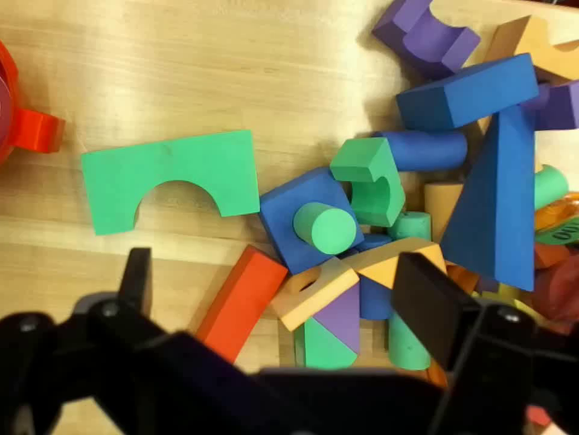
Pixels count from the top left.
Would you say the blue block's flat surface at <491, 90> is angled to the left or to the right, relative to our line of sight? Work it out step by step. Normal (right, down, forward): [0.27, 0.09, -0.96]
Result: Right
